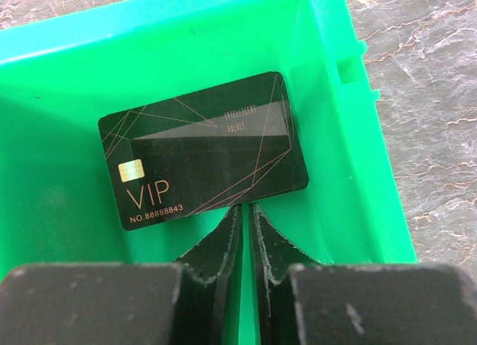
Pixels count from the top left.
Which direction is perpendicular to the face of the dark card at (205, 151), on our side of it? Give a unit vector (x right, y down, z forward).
[-0.06, -0.01, -1.00]
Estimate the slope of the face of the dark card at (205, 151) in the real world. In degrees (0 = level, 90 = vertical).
2°.
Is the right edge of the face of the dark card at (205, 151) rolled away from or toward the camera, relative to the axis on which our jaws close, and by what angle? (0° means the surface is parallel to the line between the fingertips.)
1° toward.
